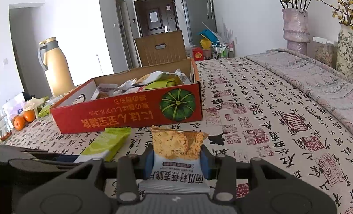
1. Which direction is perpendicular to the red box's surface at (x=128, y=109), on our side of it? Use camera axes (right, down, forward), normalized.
[-0.03, 0.50, -0.86]
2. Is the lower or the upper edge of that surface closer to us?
Upper.
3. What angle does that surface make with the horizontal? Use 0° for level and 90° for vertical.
87°.
